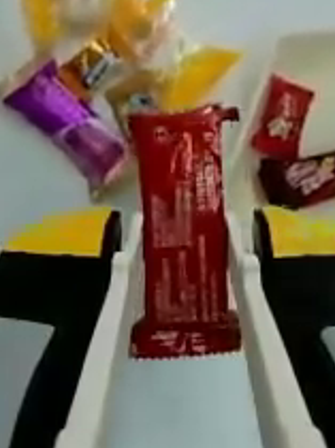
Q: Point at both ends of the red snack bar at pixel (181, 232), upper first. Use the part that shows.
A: (175, 107) and (188, 356)
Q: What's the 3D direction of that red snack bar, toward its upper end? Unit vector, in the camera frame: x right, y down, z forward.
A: x=-0.04, y=-0.99, z=0.15
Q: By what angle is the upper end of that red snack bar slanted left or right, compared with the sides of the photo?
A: 3° left
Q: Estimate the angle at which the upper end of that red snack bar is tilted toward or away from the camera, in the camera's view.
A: 8° away from the camera
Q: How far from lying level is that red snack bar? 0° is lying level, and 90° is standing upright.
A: 6°
